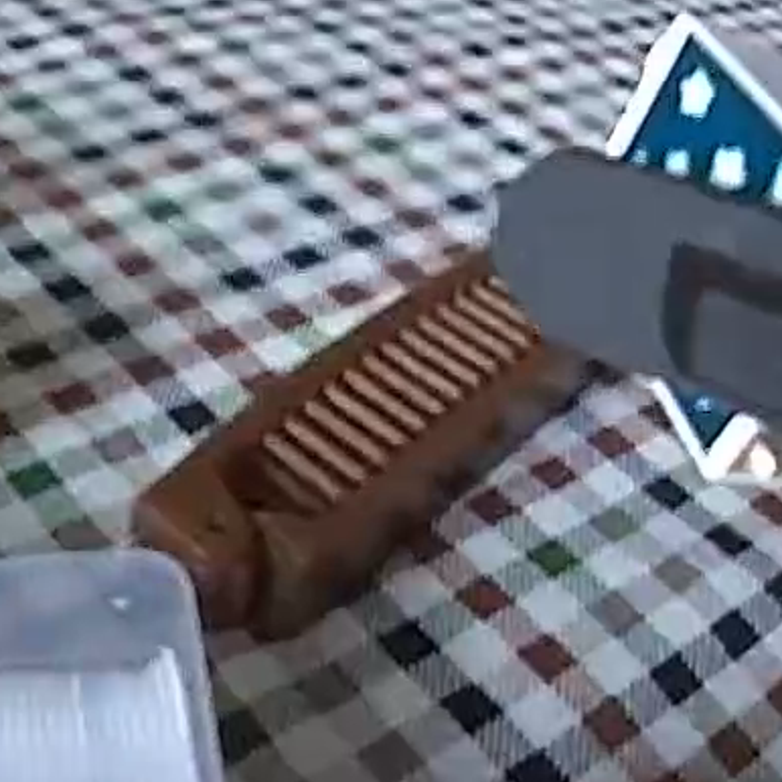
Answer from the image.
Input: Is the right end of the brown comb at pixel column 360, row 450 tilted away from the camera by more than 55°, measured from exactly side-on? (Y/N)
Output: N
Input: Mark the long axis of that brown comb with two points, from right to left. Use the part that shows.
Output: column 528, row 298 and column 189, row 601
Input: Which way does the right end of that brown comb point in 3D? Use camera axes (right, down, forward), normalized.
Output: [0.55, -0.48, 0.68]
